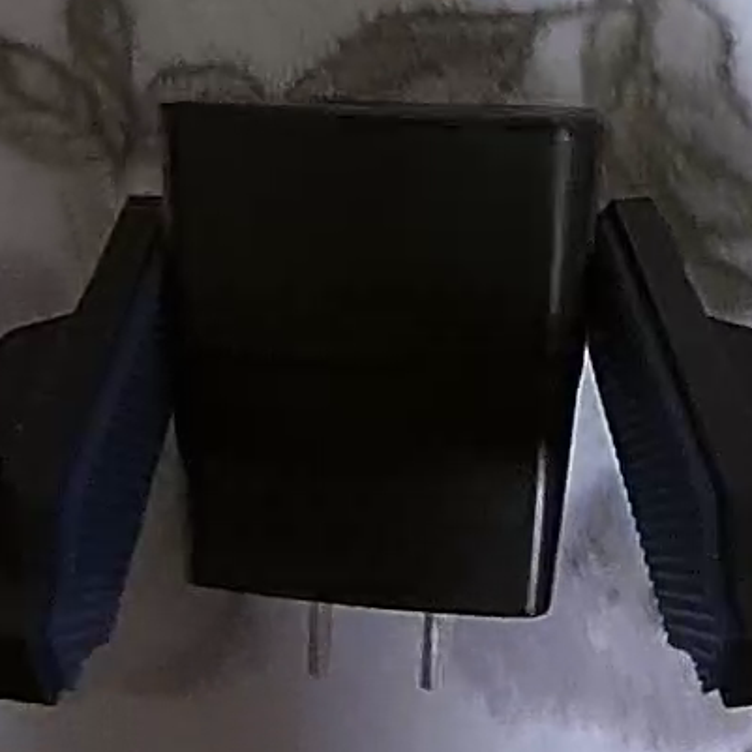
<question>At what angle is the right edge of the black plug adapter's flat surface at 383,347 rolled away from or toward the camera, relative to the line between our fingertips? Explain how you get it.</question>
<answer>Normal (right, down, forward): [-0.12, 0.40, -0.91]
Line between the fingertips: [1.00, 0.00, 0.00]
Result: 7° toward the camera</answer>
